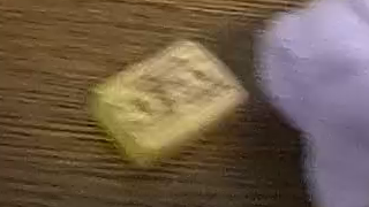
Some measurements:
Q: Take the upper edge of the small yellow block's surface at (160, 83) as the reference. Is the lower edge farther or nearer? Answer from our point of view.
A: Nearer.
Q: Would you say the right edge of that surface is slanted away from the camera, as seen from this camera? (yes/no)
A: Yes.
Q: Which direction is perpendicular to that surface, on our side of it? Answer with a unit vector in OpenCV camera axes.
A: (0.20, -0.49, -0.85)
